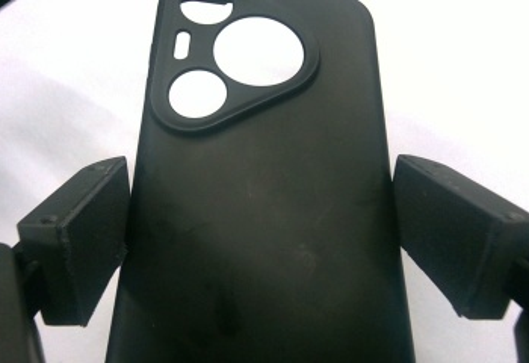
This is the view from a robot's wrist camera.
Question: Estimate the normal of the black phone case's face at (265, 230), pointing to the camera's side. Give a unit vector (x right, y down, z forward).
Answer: [0.04, -0.35, -0.94]

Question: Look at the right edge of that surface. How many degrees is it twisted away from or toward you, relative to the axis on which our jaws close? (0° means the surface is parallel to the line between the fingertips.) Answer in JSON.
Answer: {"direction": "toward", "degrees": 3}

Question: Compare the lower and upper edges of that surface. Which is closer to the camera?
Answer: lower

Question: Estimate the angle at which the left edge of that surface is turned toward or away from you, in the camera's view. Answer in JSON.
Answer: {"direction": "toward", "degrees": 2}

